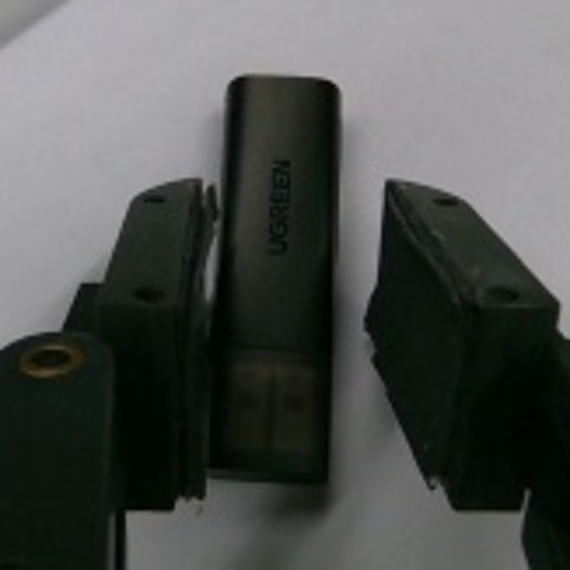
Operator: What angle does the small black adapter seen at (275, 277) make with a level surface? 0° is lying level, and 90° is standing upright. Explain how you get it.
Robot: Ends: lower (267, 481); upper (284, 76)
Axis, upper to lower (right, down, forward): [-0.04, 0.93, -0.36]
Up: [0.07, -0.41, -0.91]
Result: 3°
